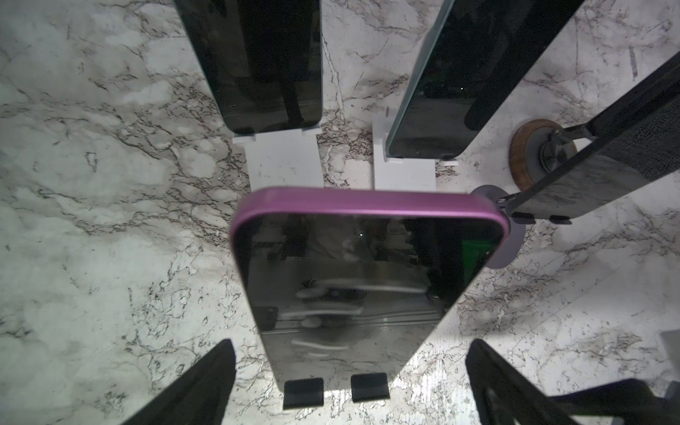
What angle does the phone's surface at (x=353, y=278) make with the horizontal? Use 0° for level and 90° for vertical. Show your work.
Normal (right, down, forward): [0.07, 0.69, -0.72]
Up: [0.15, -0.08, -0.99]
Result: 49 degrees

